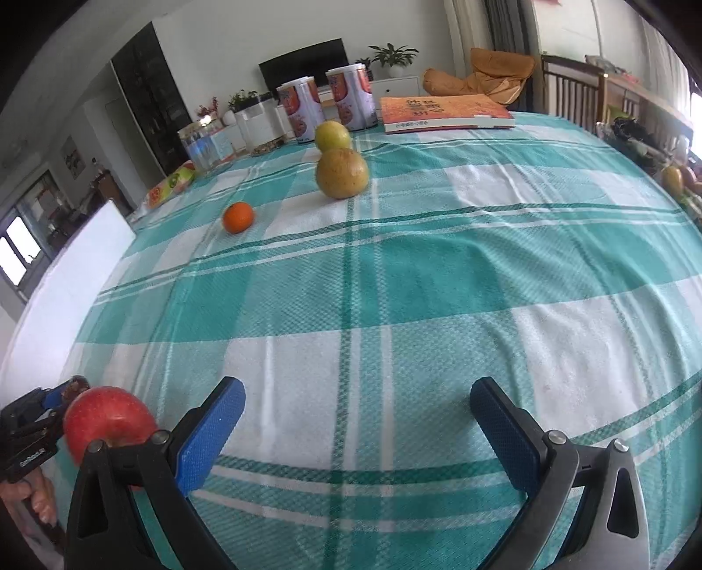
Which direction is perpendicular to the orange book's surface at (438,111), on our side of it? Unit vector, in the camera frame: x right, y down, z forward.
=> [-0.25, -0.57, -0.78]
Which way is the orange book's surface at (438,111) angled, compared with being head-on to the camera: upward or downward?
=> Up
